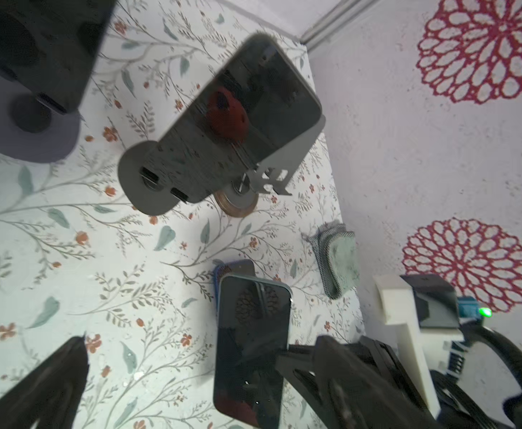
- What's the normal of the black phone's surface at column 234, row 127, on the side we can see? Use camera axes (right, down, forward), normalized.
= x=-0.05, y=0.76, z=-0.65
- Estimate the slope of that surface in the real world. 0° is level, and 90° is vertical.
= 73°.
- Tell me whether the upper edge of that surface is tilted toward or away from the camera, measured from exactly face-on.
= Toward.
